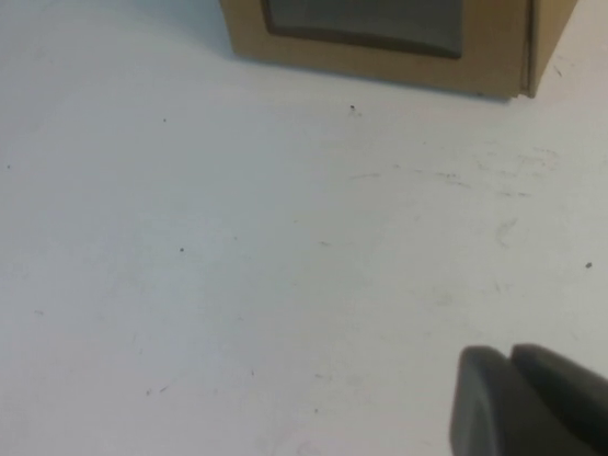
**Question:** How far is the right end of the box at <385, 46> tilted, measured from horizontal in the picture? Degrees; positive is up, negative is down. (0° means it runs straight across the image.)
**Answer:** -6

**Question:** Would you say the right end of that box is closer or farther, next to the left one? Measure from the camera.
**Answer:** Closer.

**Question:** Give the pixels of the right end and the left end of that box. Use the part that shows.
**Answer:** <563, 63> and <220, 29>

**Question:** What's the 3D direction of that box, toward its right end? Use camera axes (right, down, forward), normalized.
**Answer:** (0.81, 0.25, -0.53)

